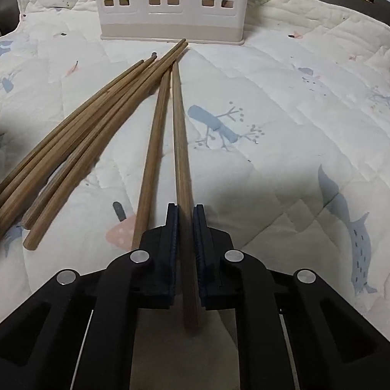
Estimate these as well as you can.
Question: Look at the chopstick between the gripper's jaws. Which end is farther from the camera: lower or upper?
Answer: upper

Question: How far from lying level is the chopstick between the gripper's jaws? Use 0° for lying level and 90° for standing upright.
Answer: 0 degrees

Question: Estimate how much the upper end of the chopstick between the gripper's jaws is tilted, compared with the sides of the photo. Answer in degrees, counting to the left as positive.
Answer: 4

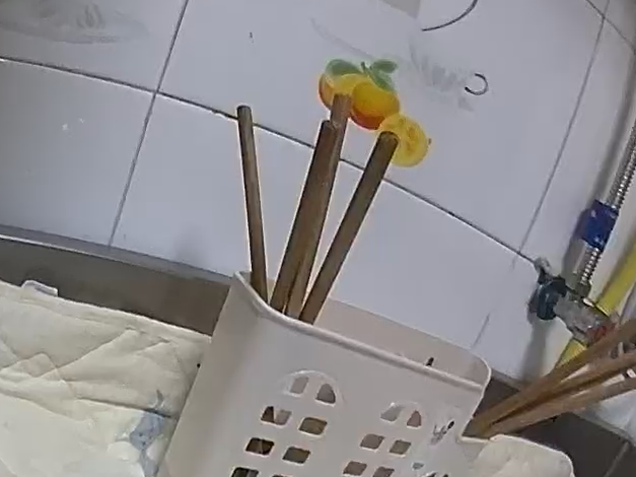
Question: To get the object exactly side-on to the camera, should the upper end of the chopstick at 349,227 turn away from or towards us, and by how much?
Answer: turn it away from us by 28 degrees

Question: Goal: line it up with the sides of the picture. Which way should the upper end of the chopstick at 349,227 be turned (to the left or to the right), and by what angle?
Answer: turn it left by 24 degrees

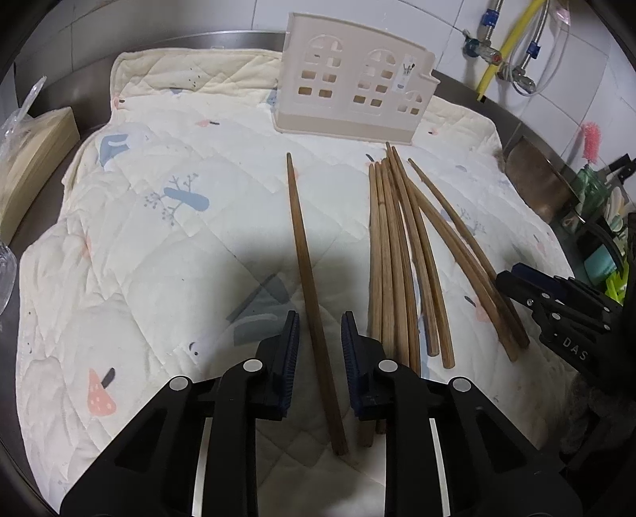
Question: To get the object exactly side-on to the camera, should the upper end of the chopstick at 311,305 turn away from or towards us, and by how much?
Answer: turn it towards us by 35 degrees

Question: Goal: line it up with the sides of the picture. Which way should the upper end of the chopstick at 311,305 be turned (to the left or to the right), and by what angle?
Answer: turn it right by 10 degrees

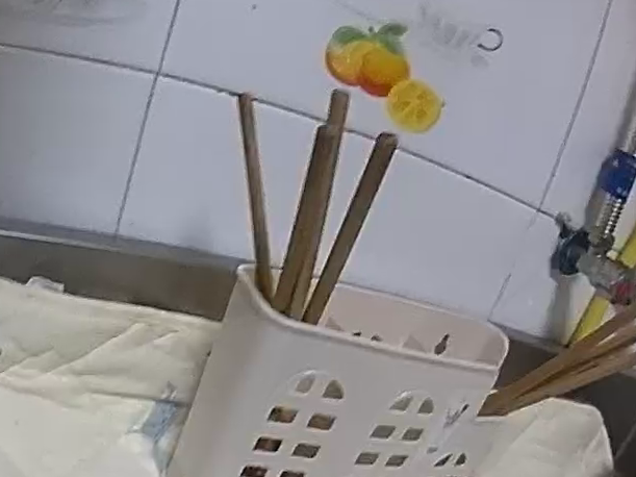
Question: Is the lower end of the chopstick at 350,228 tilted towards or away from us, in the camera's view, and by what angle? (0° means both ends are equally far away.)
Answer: away by 31 degrees

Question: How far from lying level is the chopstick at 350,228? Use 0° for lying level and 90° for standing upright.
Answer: 71 degrees

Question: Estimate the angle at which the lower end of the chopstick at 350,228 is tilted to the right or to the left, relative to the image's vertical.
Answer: left by 23 degrees

